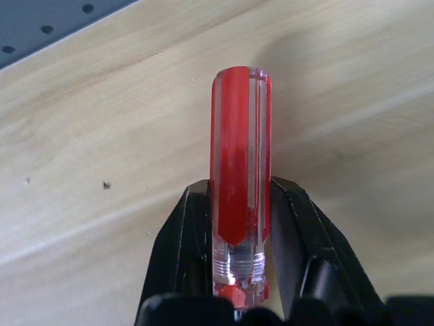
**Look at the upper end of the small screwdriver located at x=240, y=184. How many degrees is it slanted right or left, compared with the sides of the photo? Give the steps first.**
Ends: upper x=241, y=66; lower x=238, y=310
Result: Right by 1 degree.

